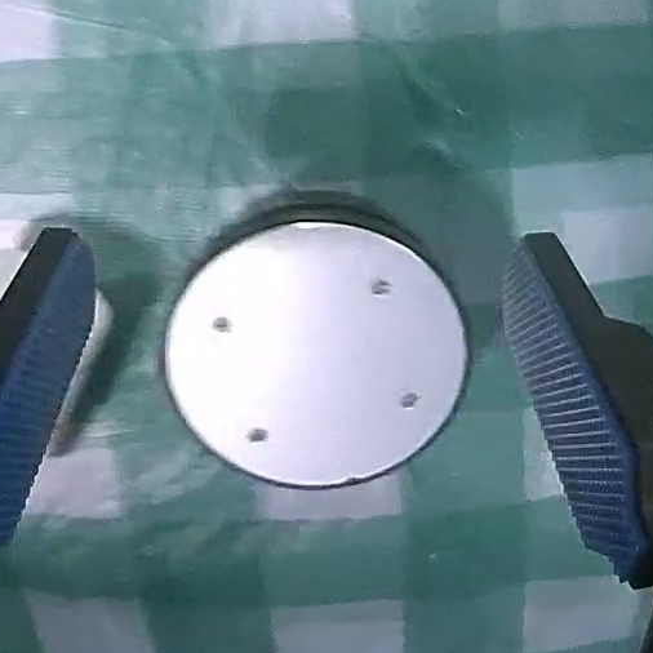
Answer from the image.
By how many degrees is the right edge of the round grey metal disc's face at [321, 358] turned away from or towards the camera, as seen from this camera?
3 degrees away.
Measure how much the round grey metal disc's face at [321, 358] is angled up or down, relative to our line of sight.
24 degrees down.
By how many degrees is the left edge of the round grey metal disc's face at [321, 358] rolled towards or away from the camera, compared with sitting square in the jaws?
0 degrees.
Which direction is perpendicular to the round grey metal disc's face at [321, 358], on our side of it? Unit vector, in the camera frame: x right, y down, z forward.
x=0.05, y=0.37, z=-0.93
